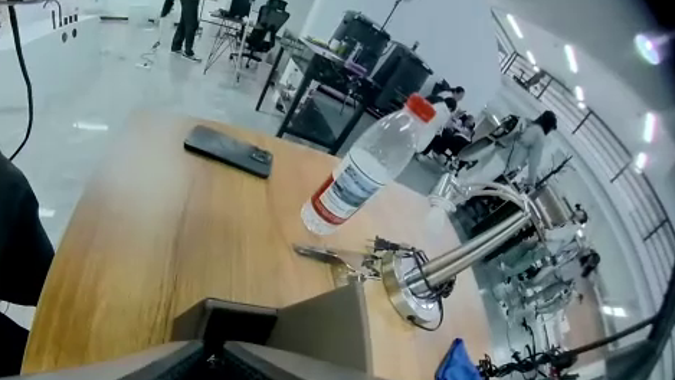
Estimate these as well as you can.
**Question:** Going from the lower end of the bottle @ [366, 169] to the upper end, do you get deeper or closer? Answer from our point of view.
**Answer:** Closer.

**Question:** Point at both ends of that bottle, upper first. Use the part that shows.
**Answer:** [424, 99] and [309, 229]

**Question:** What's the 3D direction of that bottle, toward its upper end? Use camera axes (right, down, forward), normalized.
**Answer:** x=0.62, y=-0.70, z=-0.35

